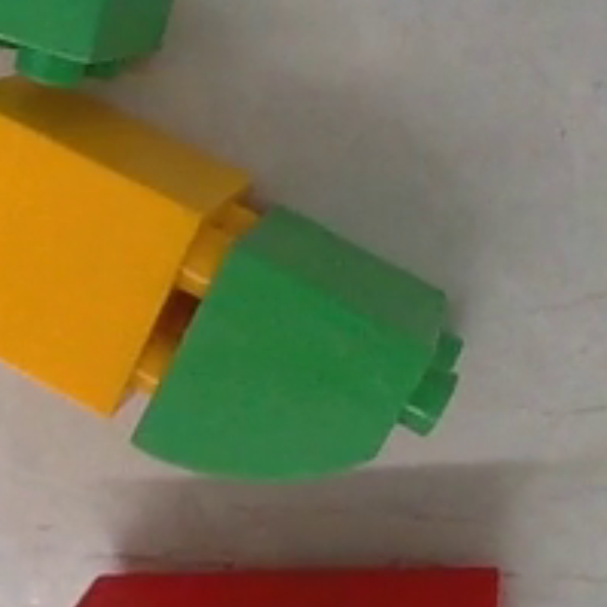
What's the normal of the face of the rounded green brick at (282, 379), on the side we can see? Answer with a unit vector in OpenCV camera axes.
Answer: [-0.14, 0.23, -0.96]
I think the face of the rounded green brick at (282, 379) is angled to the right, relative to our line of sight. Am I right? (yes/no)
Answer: No
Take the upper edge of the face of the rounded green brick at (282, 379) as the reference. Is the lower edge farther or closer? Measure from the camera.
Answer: Farther
